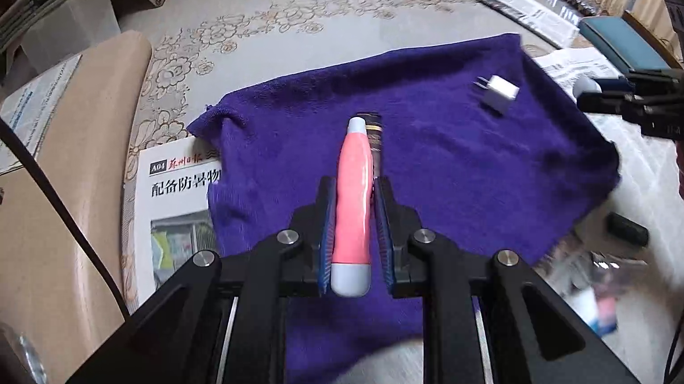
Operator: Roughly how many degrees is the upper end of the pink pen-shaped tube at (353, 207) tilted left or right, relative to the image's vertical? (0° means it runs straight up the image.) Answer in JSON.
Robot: {"direction": "right", "degrees": 3}
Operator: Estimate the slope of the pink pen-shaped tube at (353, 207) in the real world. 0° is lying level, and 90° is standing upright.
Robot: 8 deg
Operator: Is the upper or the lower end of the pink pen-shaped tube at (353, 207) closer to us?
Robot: the lower end
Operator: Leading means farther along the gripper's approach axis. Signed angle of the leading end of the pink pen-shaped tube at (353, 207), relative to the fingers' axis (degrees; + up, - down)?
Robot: 41
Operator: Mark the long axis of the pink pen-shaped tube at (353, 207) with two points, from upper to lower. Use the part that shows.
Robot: (358, 117) and (348, 297)
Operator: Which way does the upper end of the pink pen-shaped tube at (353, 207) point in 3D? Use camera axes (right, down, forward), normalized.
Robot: [0.07, -0.95, 0.30]
